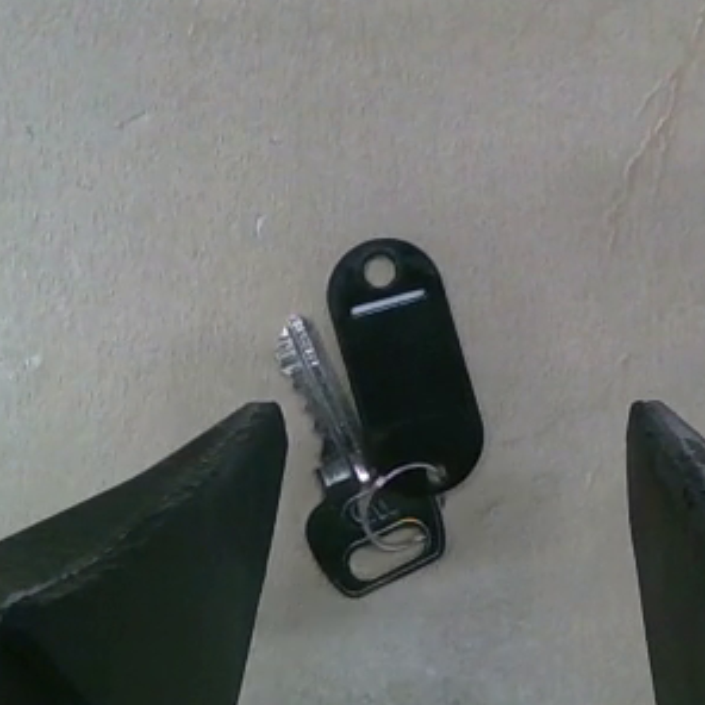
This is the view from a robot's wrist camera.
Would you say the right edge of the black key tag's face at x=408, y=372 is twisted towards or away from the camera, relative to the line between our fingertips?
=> away
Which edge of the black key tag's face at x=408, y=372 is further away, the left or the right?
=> right
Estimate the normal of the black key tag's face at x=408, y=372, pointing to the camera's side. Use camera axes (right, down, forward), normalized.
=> [0.13, -0.05, -0.99]
